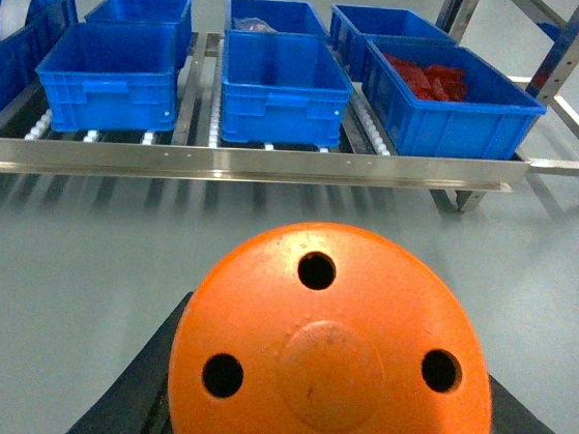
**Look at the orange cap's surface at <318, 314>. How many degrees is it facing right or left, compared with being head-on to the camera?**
Right by 5°.

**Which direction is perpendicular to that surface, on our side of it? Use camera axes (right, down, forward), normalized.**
(0.01, -0.25, -0.97)

